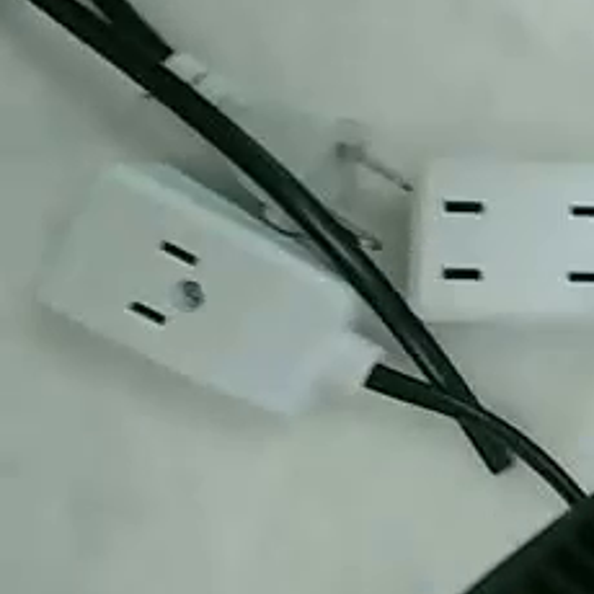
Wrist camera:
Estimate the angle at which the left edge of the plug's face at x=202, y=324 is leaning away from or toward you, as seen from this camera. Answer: 24° away from me
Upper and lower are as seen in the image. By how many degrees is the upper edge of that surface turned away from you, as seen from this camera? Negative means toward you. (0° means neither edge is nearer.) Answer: -4
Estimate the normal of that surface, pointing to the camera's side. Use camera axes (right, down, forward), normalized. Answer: [-0.35, 0.04, -0.94]
